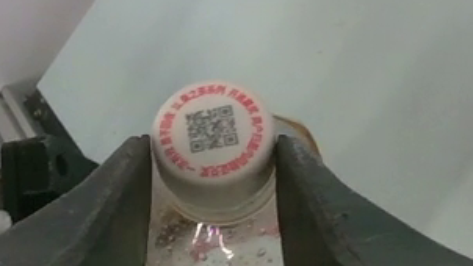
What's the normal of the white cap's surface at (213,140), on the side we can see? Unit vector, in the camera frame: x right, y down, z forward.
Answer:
(-0.07, -0.45, -0.89)
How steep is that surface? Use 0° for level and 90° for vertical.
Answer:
32°
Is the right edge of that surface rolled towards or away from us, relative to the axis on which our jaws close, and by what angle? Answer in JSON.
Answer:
{"direction": "towards", "degrees": 5}
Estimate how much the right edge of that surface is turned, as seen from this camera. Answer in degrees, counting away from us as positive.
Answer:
-7
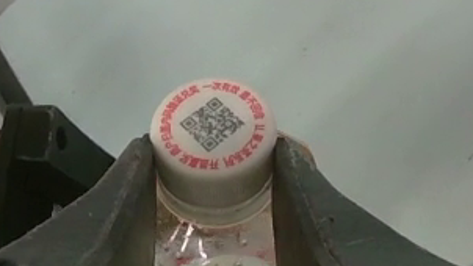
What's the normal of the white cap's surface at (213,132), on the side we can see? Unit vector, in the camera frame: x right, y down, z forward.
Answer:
(-0.01, -0.56, -0.83)
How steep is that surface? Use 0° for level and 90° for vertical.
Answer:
26°
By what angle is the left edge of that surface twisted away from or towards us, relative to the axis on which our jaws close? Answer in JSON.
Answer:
{"direction": "away", "degrees": 1}
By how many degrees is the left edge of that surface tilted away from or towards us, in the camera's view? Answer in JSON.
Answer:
{"direction": "away", "degrees": 3}
